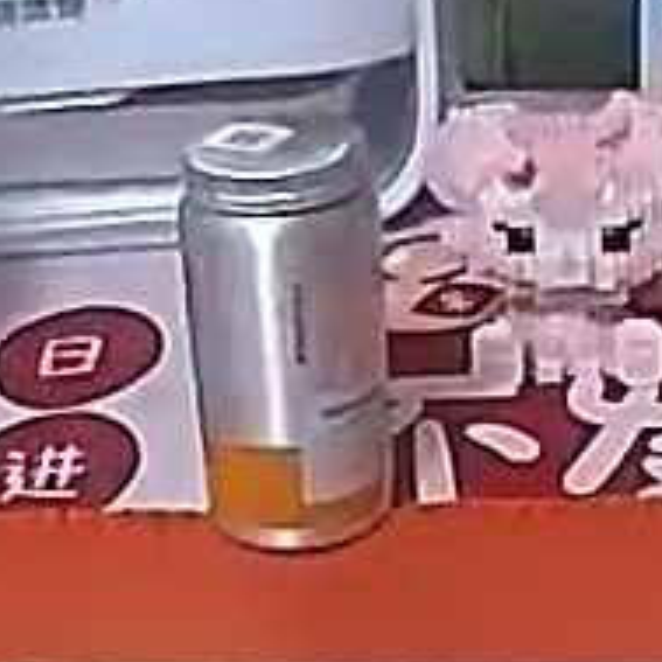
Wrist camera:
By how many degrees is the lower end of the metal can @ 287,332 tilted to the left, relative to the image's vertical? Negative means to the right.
-7
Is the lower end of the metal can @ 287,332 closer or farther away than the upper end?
Farther away
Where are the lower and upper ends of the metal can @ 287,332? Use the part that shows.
312,549 and 262,116
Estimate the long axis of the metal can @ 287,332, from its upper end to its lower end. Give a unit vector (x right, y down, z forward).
(0.10, 0.93, 0.36)
